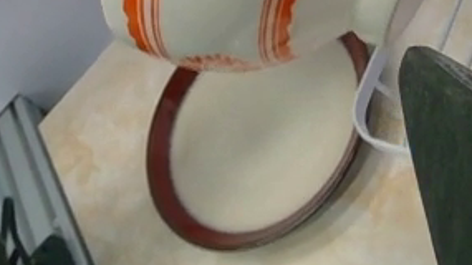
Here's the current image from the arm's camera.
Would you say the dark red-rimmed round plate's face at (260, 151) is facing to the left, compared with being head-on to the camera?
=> yep
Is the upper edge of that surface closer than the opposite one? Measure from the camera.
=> nope
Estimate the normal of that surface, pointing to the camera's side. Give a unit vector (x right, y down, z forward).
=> (-0.60, -0.38, -0.71)
